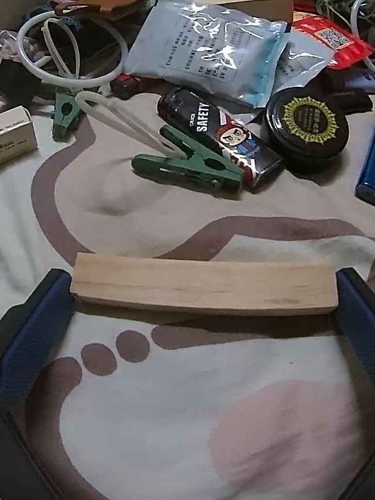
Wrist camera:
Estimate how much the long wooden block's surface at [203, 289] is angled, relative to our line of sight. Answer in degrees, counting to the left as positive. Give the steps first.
Normal (right, down, forward): [-0.07, -0.41, -0.91]
Result: 2
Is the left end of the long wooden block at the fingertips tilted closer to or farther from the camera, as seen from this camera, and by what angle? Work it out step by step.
Ends: left [72, 275]; right [337, 289]
Axis, right to left (right, down, forward): [-0.99, -0.06, 0.11]
Result: farther by 3°
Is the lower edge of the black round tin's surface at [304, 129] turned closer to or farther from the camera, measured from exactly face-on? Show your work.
Normal (right, down, forward): [-0.05, -0.22, -0.97]
Result: closer
